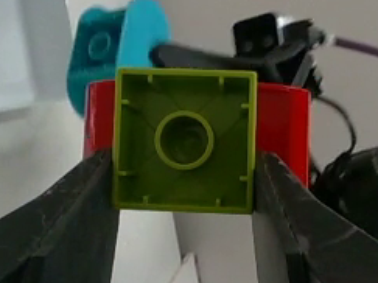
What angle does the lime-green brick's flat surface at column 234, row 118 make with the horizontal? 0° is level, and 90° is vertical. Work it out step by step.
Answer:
Normal (right, down, forward): [-0.10, -0.02, -0.99]
Up: [0.96, -0.13, -0.24]
Result: 81 deg
